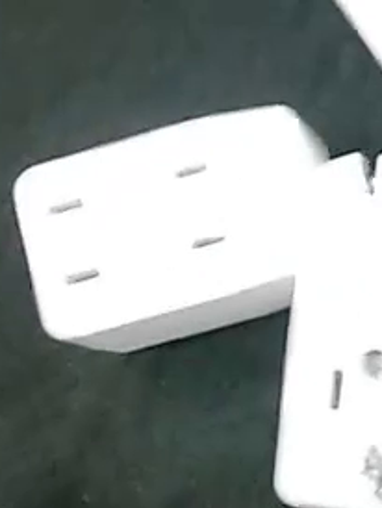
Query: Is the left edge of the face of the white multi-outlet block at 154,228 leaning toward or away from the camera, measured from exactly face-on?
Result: away
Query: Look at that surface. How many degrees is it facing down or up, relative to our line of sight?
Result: up by 15 degrees
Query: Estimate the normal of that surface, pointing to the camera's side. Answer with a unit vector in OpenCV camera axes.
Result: [-0.46, -0.20, -0.86]
